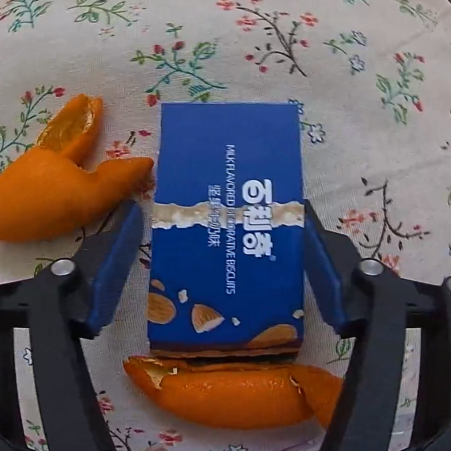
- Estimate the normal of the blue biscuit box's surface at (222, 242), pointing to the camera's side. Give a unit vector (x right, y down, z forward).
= x=0.02, y=-0.06, z=-1.00
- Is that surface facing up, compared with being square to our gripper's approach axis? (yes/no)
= yes
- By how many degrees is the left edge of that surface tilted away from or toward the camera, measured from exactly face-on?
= 0°
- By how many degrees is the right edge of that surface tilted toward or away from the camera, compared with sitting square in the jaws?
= 1° toward the camera
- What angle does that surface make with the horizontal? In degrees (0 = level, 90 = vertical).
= 4°
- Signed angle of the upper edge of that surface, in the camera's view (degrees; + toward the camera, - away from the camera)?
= 0
